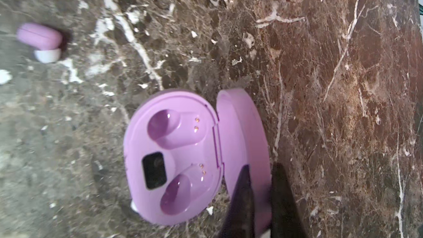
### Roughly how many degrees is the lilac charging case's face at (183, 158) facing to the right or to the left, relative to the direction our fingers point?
28° right.

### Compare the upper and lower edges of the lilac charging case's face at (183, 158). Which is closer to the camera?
Upper.

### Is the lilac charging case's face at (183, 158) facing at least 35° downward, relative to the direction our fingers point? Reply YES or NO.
NO

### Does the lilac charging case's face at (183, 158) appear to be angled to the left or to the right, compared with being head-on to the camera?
Right.

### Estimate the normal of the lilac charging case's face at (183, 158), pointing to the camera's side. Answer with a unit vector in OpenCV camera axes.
(0.25, 0.32, -0.91)

